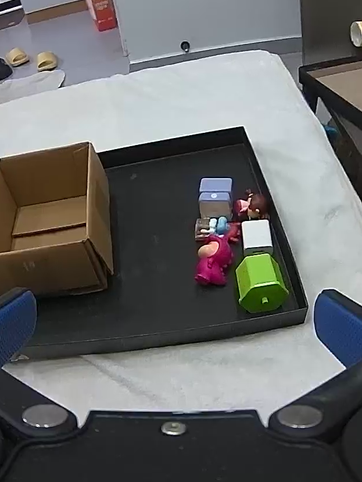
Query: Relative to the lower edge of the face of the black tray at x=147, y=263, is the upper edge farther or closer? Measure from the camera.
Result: farther
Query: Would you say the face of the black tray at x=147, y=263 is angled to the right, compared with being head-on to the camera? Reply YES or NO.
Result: NO
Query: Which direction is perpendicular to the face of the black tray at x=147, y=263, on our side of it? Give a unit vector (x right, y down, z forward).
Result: (-0.14, -0.64, -0.75)
